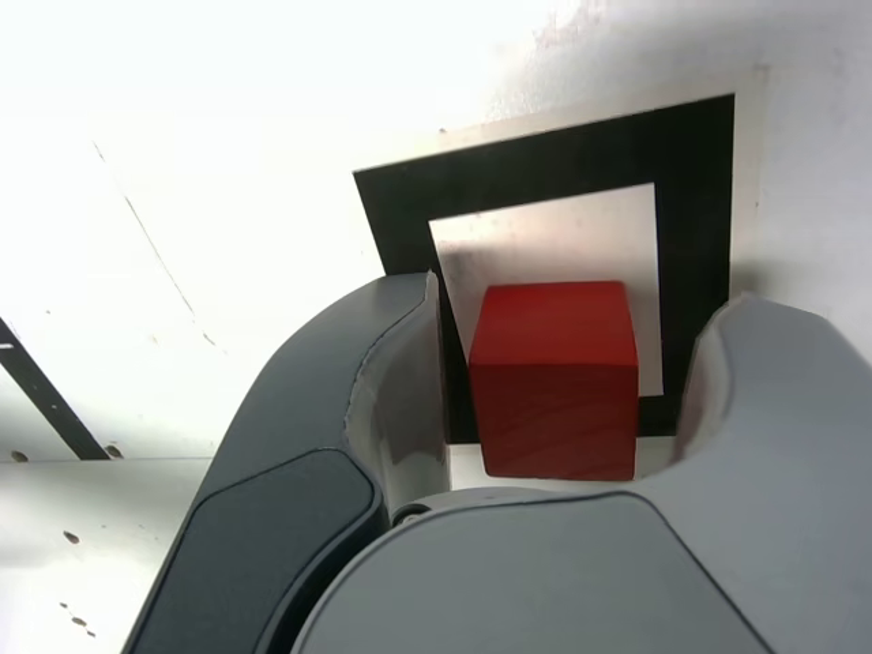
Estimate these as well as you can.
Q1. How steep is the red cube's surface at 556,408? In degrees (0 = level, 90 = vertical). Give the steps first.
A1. Normal (right, down, forward): [-0.21, 0.48, -0.85]
Up: [-0.20, 0.54, -0.82]
Result: 4 deg

